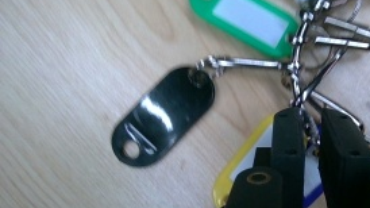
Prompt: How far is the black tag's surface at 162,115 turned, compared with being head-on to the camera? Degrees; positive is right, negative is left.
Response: -17

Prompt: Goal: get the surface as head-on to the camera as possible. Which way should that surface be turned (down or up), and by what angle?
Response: Turn it 2 deg down

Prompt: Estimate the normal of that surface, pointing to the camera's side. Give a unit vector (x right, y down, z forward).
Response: x=-0.23, y=-0.08, z=-0.97

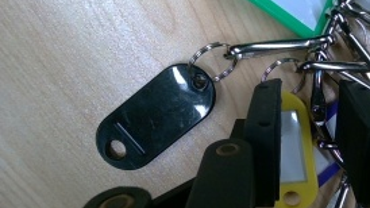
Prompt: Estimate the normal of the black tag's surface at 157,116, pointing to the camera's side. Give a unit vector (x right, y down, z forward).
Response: x=-0.20, y=0.21, z=-0.96

